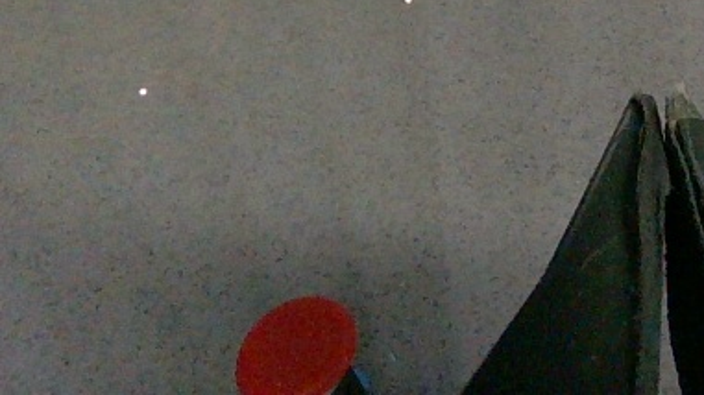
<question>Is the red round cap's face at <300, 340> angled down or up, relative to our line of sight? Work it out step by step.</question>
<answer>Normal (right, down, forward): x=-0.11, y=-0.77, z=-0.63
Result: up</answer>
